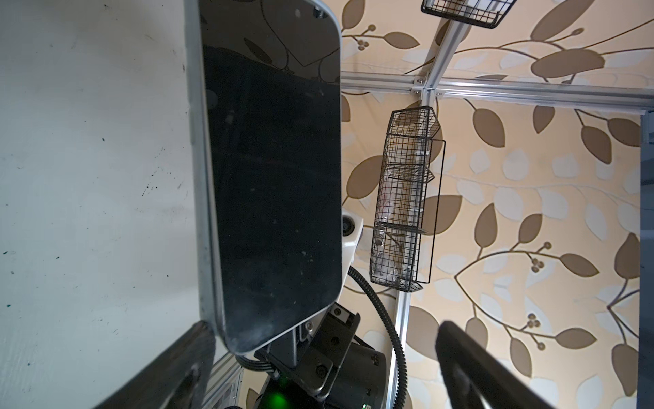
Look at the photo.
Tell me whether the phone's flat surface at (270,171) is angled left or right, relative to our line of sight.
Right.
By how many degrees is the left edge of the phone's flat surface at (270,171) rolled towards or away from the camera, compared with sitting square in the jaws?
44° towards.
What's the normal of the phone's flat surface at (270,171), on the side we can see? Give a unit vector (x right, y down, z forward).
[0.71, 0.08, -0.70]
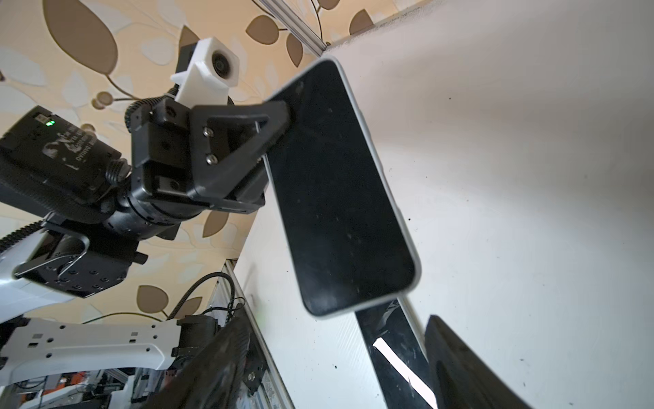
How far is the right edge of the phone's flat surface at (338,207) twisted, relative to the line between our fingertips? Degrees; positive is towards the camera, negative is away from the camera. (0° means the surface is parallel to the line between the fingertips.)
23
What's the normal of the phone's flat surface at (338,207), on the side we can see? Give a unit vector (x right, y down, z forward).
[-0.42, -0.13, -0.90]
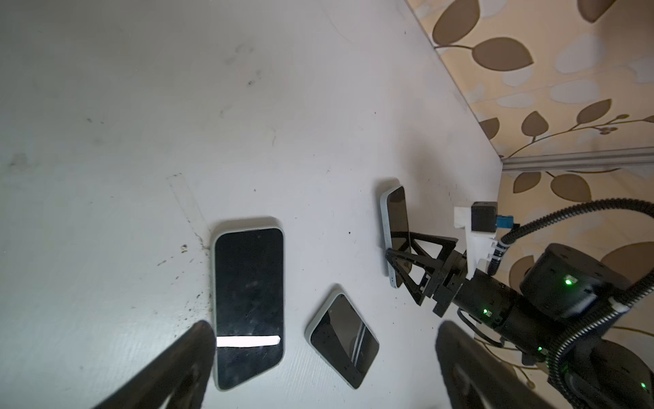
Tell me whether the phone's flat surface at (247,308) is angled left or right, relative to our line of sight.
Right.
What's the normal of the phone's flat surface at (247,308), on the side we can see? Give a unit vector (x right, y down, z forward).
[0.62, 0.07, -0.78]
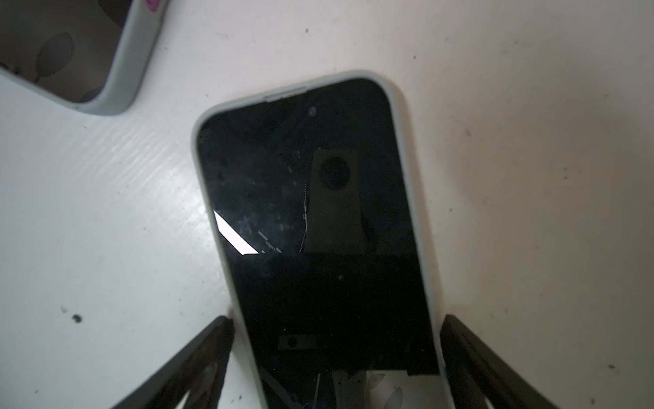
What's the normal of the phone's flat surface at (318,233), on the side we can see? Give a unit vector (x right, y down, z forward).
[-0.01, 0.13, -0.99]
